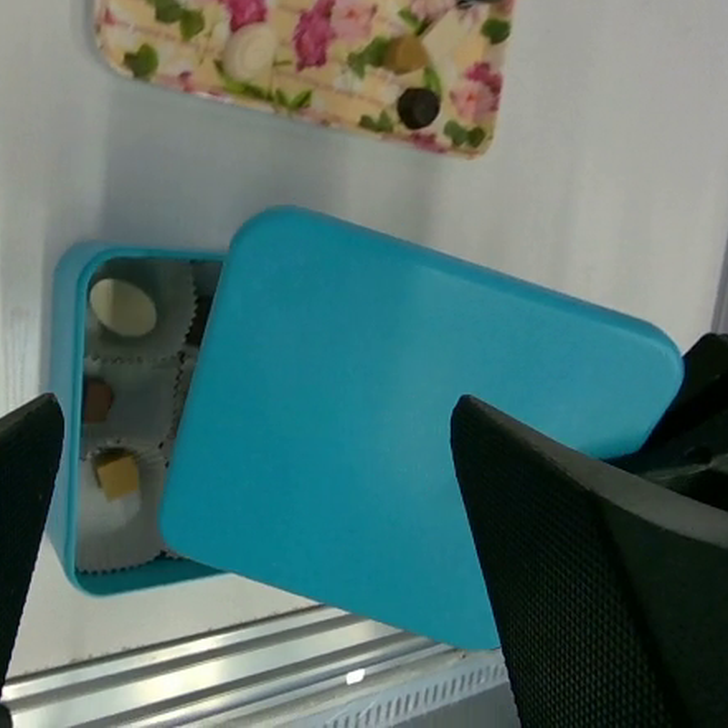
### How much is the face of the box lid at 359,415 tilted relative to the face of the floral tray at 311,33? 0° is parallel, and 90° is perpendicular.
30°

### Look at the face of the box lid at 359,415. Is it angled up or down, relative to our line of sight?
down

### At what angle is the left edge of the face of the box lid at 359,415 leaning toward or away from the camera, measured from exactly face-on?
8° toward the camera

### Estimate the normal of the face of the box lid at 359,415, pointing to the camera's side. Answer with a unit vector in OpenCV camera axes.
(0.13, 0.34, -0.93)

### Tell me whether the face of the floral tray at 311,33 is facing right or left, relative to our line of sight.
right

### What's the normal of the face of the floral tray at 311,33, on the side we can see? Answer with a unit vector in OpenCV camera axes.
(0.60, 0.23, -0.76)

